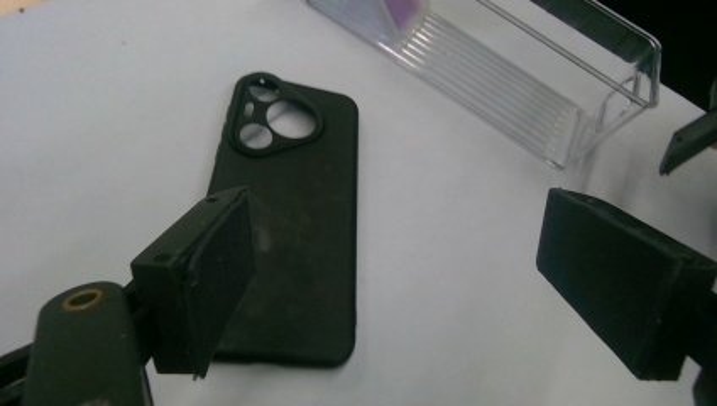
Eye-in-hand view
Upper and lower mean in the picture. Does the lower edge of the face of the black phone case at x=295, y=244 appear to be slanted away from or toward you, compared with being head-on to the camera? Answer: toward
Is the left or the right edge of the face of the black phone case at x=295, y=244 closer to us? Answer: left
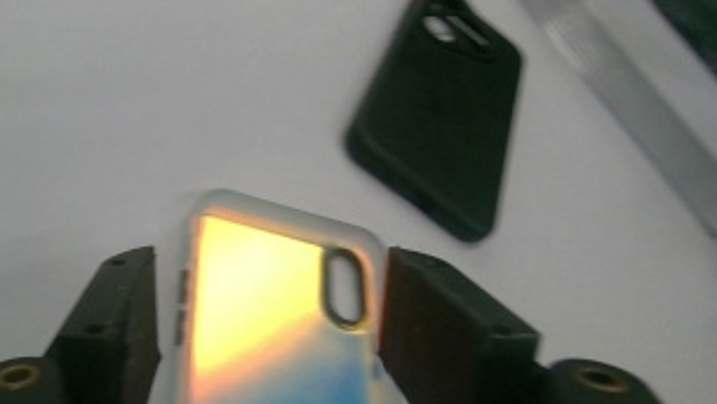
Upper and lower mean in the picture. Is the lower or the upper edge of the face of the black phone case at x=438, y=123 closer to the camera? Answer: lower
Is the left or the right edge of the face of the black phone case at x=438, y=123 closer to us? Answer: left
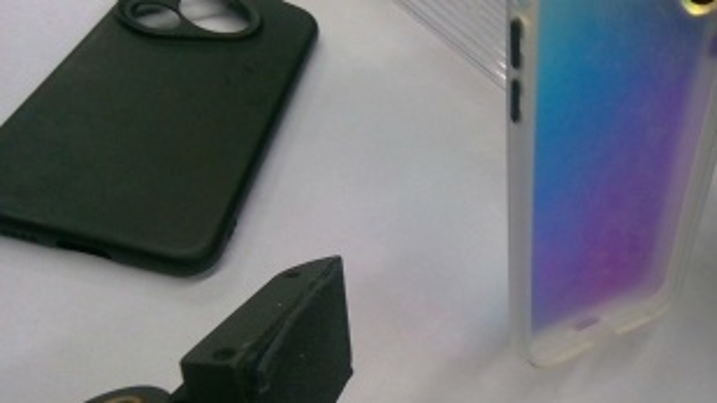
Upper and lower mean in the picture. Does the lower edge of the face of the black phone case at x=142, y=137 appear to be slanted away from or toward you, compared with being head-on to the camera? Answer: toward
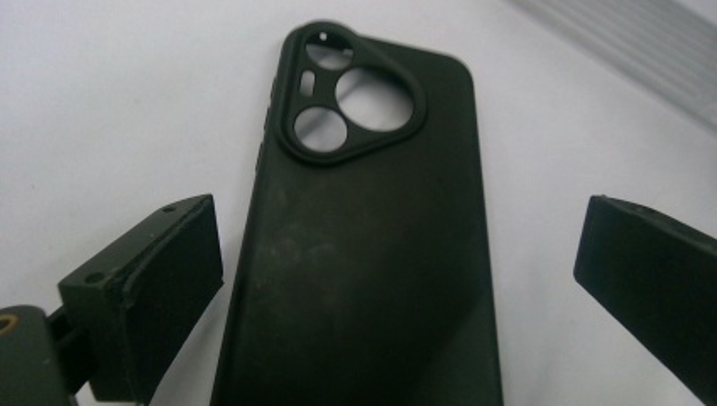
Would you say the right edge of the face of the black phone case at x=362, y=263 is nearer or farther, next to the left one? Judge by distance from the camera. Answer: farther
